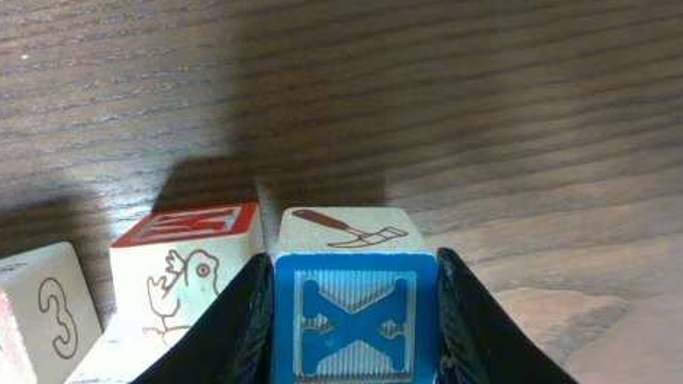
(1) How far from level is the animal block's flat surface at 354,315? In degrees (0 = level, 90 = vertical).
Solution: 8 degrees
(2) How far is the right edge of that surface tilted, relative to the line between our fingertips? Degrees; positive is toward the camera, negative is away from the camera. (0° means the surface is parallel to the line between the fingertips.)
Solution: -7
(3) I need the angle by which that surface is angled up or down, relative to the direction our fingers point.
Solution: up by 29 degrees
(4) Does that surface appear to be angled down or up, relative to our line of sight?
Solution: down
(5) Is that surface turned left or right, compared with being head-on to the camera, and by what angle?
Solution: right by 8 degrees
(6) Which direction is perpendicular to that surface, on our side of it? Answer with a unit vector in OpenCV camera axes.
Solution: x=0.11, y=0.07, z=-0.99
